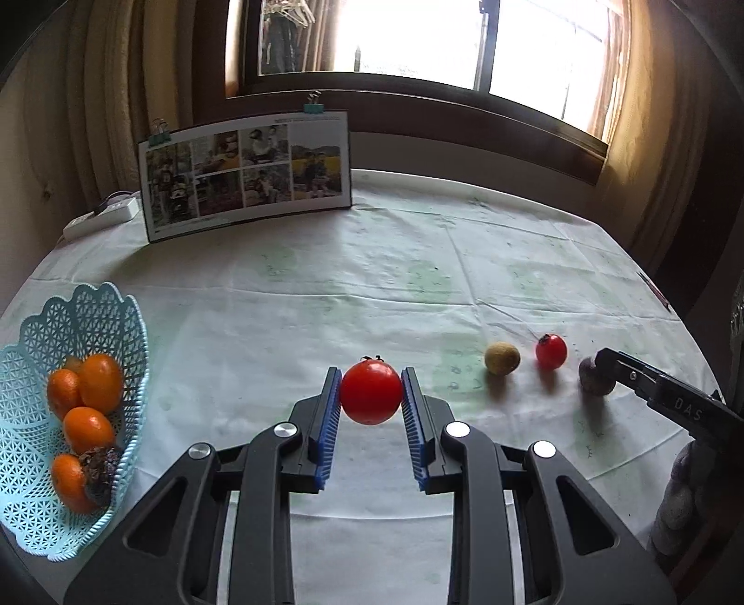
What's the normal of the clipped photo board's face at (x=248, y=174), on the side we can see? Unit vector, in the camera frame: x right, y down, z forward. (0.37, 0.39, -0.84)
